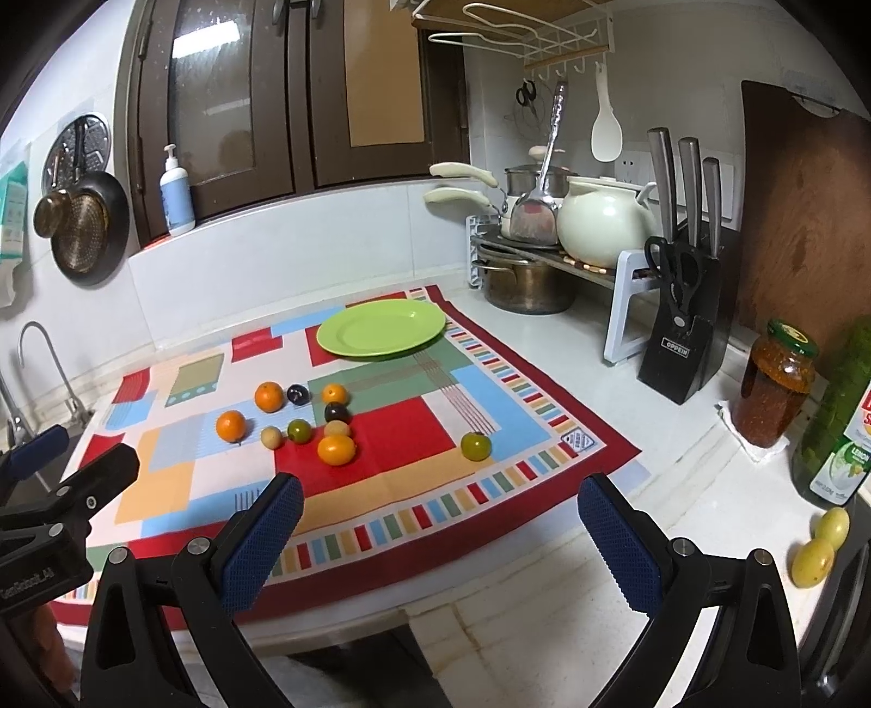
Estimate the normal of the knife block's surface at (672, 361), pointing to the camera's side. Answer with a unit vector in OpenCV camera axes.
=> (-0.86, 0.18, -0.48)
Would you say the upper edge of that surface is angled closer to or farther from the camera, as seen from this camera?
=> Closer.
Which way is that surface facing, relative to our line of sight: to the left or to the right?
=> Left.
